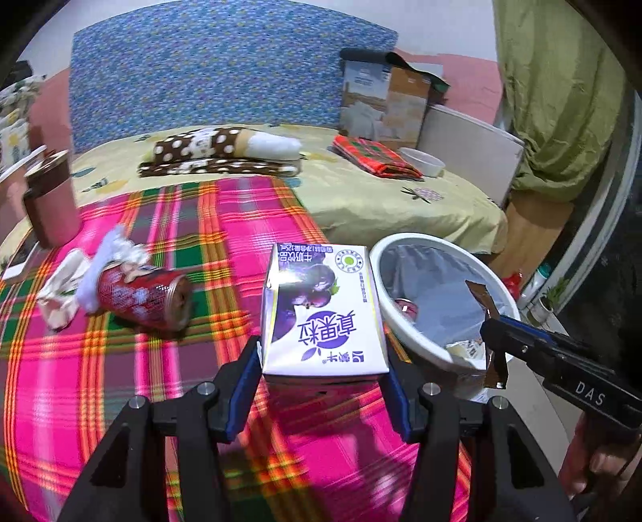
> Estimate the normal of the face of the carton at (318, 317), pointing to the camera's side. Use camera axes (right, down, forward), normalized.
(0.09, -0.67, -0.74)
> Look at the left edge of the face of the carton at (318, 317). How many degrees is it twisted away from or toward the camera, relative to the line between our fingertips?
toward the camera by 4 degrees
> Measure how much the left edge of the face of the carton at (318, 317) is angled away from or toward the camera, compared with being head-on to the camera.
toward the camera by 6 degrees
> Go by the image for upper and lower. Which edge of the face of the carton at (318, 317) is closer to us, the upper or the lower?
the lower edge
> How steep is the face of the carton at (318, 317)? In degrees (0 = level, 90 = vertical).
9 degrees
